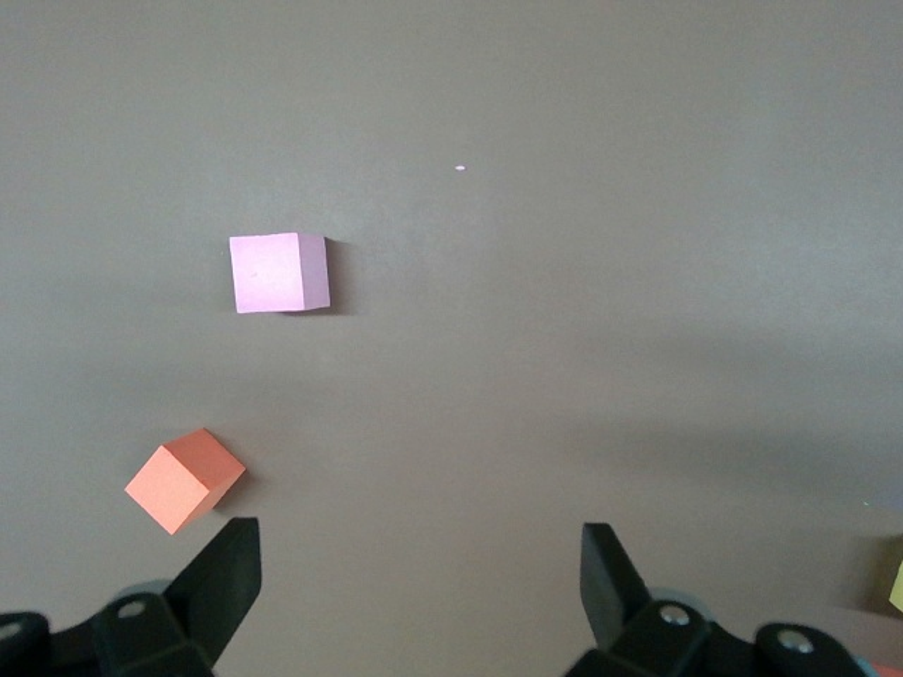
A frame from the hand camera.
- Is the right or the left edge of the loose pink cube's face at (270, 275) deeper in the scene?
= left
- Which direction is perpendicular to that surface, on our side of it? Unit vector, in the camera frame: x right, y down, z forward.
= (-0.15, 0.10, -0.98)
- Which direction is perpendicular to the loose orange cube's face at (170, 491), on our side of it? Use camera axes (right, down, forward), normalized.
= (-0.15, 0.10, -0.98)
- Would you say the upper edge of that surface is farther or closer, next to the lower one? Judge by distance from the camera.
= closer
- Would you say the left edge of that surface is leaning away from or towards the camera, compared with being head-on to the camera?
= away
